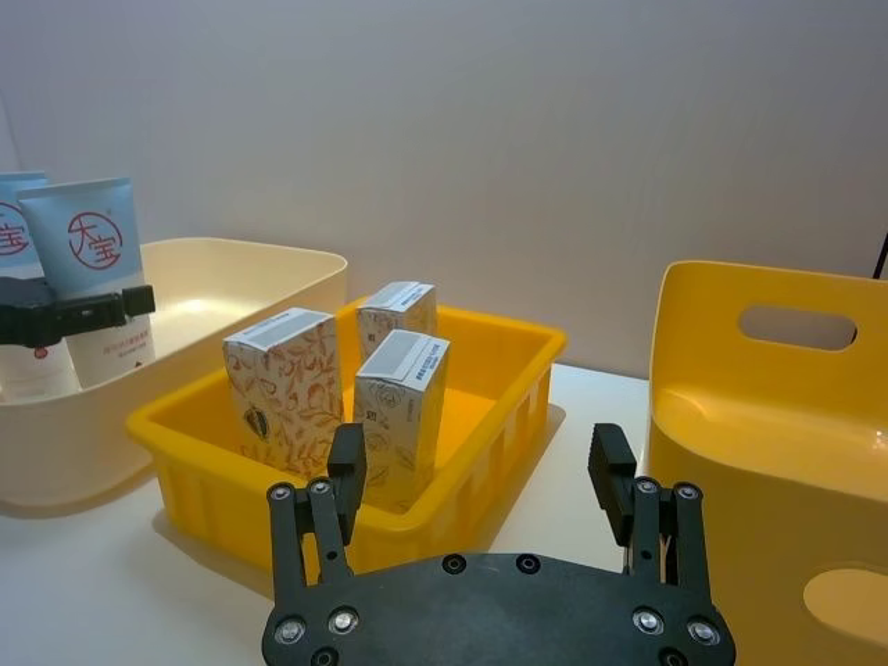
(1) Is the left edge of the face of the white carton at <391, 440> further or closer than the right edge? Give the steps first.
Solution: Normal (right, down, forward): x=-0.25, y=0.39, z=-0.89
Result: Further.
